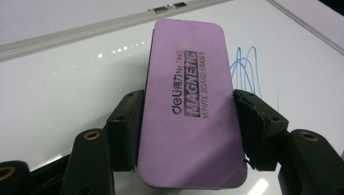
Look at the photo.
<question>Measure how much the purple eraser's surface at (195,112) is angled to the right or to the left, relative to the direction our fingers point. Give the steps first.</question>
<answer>Normal (right, down, forward): [0.15, -0.41, -0.90]
Fingers: [0.00, -0.30, 0.95]
Result: 11 degrees right</answer>
